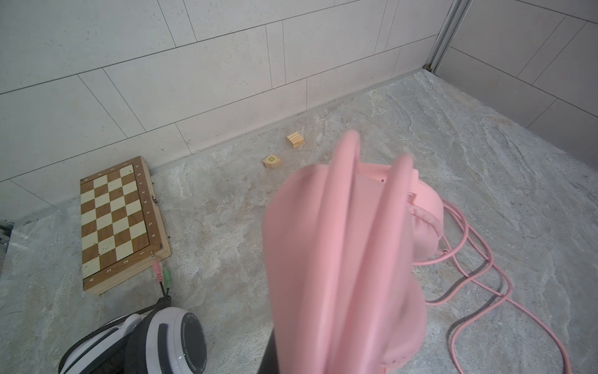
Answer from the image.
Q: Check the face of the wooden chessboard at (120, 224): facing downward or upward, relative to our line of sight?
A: up
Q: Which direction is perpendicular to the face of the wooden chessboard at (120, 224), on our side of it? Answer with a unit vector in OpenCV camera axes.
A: [0.00, -0.60, -0.80]
